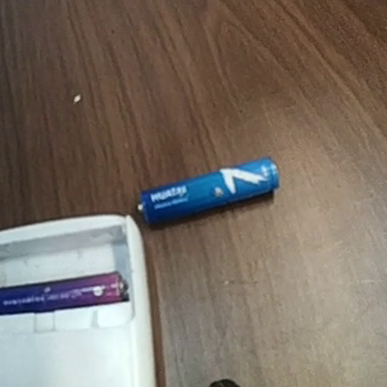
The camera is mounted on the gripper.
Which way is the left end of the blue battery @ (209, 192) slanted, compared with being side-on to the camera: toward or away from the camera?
Toward the camera.

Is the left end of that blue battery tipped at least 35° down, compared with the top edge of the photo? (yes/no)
No.

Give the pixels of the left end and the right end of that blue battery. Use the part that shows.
(140, 212) and (277, 170)

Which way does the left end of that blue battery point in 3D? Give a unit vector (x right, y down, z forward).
(-0.95, 0.28, -0.10)

